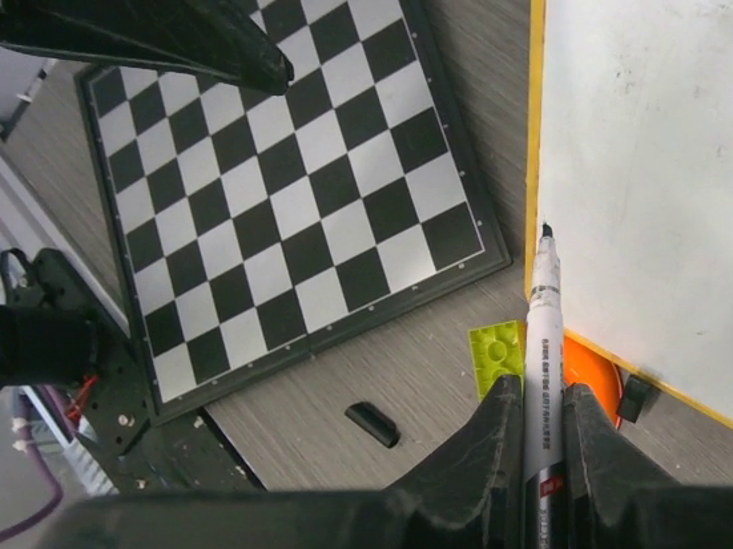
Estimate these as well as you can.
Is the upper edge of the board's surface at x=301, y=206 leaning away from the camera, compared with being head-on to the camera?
yes
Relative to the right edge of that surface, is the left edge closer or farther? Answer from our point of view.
farther
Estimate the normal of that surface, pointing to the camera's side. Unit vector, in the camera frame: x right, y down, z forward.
[-0.58, -0.14, -0.80]
